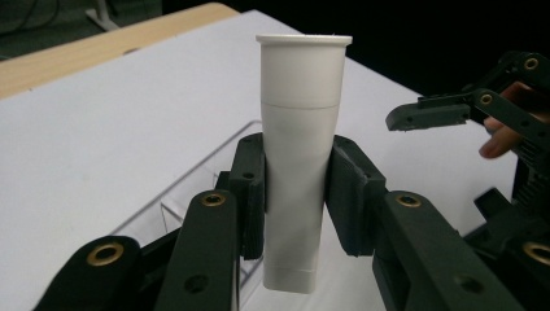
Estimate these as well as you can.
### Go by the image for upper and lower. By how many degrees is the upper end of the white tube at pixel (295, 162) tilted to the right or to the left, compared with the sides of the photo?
right by 3°

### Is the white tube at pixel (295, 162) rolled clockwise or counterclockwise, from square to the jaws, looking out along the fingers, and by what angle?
CW by 2°

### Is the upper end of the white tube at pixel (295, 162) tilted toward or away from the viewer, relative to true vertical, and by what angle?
away by 26°

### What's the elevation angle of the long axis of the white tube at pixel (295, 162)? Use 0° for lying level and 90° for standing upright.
58°

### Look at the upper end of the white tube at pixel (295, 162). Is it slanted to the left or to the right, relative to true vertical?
left

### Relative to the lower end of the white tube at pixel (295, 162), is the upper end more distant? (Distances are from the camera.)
nope

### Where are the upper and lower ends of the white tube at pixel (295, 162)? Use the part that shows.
(302, 34) and (288, 291)

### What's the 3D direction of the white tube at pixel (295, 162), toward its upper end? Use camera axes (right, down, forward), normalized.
[0.03, -0.94, -0.33]

